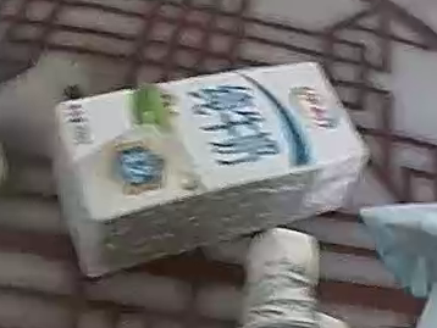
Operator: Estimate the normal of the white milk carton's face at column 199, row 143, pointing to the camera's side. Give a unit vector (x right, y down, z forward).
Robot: (0.18, -0.60, -0.78)
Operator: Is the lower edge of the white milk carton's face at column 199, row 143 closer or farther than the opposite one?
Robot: closer
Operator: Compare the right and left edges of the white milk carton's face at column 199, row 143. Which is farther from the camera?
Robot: right
